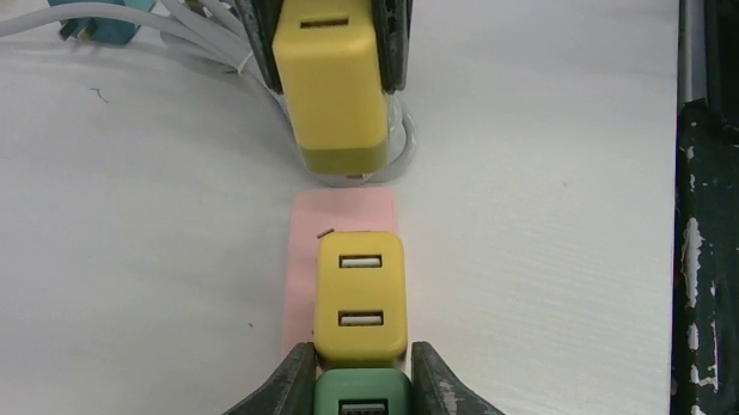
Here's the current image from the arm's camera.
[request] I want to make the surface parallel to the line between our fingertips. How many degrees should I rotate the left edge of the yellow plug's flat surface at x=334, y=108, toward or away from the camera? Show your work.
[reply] Normal (right, down, forward): x=-0.04, y=0.77, z=-0.64
Line between the fingertips: x=1.00, y=-0.01, z=0.00
Result: Turn it toward the camera by 2°
